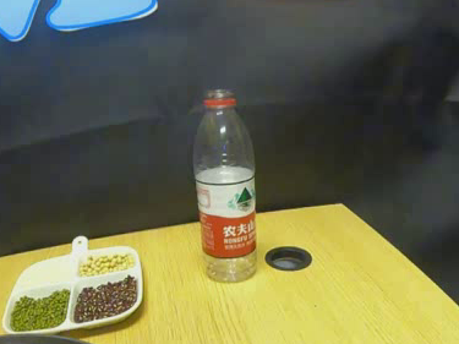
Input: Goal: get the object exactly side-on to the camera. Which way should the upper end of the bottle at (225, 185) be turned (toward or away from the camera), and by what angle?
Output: Turn it 7 degrees away from the camera.
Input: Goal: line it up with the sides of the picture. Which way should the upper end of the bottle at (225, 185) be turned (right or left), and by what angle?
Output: Turn it 5 degrees right.
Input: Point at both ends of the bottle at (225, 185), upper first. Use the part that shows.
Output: (216, 89) and (232, 281)
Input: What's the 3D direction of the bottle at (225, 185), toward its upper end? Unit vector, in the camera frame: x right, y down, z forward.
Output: [-0.06, -0.99, -0.08]
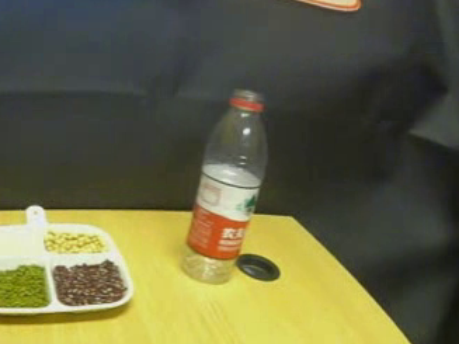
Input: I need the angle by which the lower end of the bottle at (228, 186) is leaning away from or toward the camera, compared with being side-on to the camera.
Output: 9 degrees away from the camera.
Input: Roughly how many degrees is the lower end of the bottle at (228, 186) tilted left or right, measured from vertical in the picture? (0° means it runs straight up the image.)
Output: 13 degrees left.
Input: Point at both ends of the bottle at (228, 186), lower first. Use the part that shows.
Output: (202, 281) and (246, 90)
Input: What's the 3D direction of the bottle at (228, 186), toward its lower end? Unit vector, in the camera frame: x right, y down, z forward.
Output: [-0.23, 0.97, 0.12]
